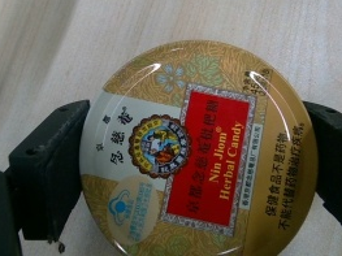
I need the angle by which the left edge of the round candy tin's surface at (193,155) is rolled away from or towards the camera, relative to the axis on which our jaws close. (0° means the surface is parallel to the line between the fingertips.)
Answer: 0 degrees
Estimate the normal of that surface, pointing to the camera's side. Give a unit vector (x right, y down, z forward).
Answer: [0.00, -0.05, -1.00]
